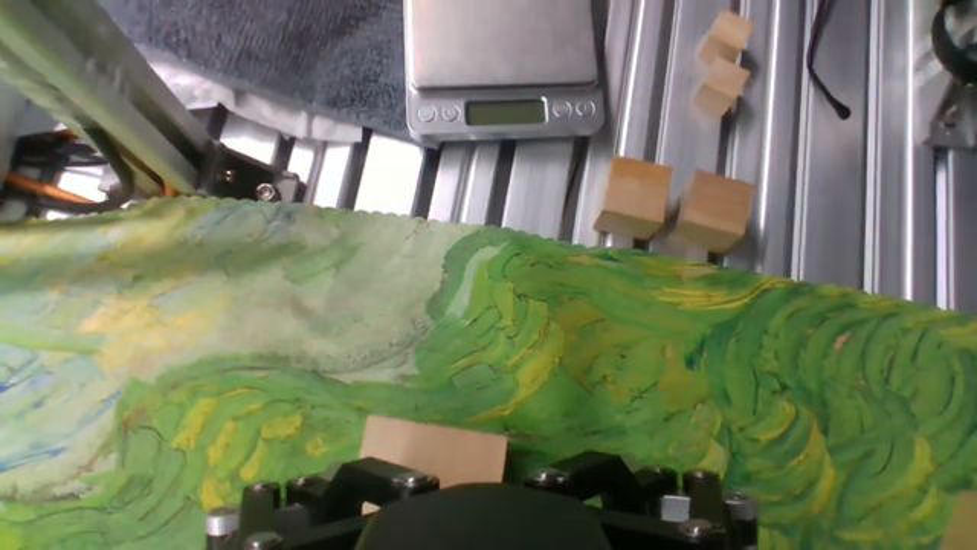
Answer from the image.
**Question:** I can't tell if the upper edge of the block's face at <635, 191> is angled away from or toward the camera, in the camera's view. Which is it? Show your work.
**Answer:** Normal (right, down, forward): [-0.01, -0.23, -0.97]
Result: Away

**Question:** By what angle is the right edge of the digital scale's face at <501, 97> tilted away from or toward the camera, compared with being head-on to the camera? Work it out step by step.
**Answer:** Normal (right, down, forward): [0.05, -0.10, -0.99]
Result: 4° away

